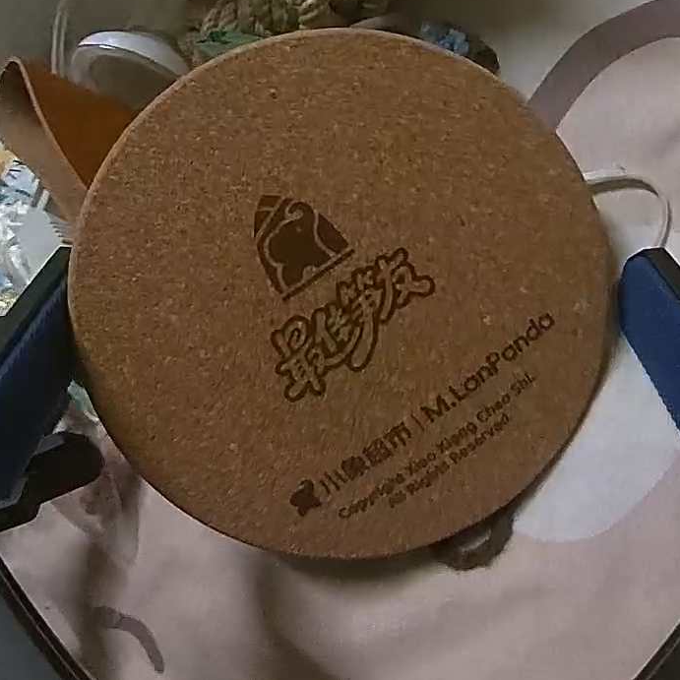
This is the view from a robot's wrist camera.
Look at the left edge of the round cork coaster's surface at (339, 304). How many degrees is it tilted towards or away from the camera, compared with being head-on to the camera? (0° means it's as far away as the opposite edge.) towards by 6°
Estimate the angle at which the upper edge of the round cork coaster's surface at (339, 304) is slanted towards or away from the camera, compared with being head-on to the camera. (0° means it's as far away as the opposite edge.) towards by 6°
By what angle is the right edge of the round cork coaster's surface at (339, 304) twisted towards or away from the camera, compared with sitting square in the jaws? away by 8°
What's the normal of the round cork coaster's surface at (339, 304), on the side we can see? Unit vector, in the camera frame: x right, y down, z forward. [0.10, 0.16, -0.98]
